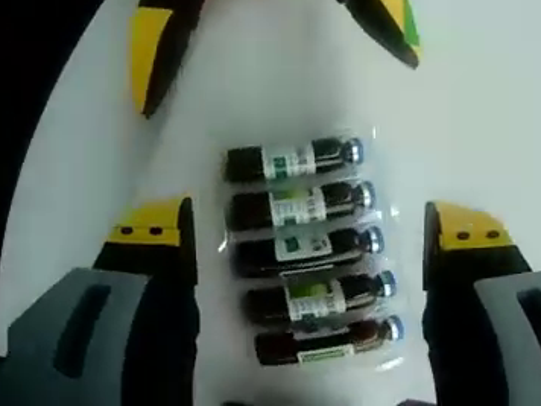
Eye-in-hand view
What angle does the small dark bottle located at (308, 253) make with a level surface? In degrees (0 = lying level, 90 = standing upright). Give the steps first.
Ends: right (382, 237); left (234, 262)
Axis, left to right (right, down, forward): [0.98, -0.16, -0.12]
Up: [-0.05, -0.13, -0.99]
Result: 5 degrees

